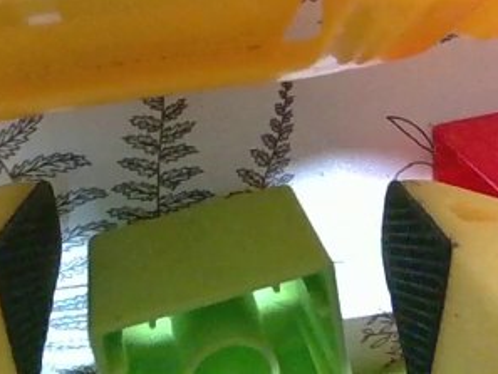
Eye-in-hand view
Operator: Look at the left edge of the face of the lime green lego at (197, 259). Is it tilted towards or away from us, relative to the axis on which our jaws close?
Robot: Away
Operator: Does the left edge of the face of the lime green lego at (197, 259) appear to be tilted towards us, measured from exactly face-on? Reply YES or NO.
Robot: NO
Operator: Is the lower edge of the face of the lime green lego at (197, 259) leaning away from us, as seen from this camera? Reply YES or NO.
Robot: NO
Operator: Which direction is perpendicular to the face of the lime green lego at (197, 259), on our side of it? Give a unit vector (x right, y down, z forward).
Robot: [-0.14, -0.83, -0.54]
